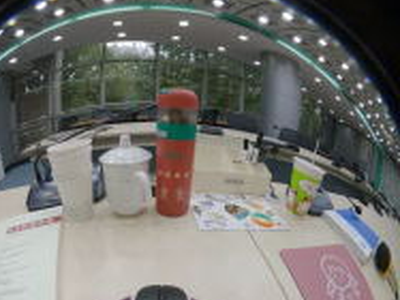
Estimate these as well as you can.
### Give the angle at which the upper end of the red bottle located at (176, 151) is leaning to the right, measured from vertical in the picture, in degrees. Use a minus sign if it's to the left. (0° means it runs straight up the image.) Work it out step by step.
Ends: upper (180, 89); lower (171, 215)
Result: 4

